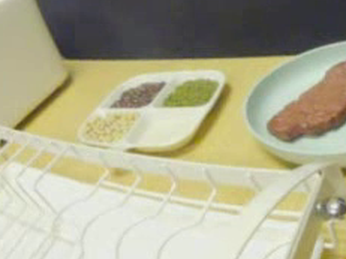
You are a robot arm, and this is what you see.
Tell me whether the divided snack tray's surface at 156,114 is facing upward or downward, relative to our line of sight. up
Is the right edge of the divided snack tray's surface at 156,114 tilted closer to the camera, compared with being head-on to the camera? yes
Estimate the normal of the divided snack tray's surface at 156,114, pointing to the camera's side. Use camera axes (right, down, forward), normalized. [-0.34, -0.82, -0.47]
